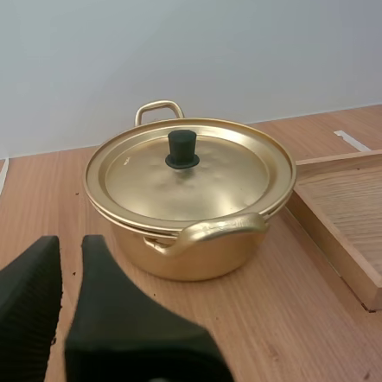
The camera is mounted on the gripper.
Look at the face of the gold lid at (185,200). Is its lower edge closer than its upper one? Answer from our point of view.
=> yep
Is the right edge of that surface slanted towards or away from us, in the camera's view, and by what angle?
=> 3 degrees towards us
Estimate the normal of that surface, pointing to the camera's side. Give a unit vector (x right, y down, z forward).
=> x=-0.02, y=-0.81, z=-0.59
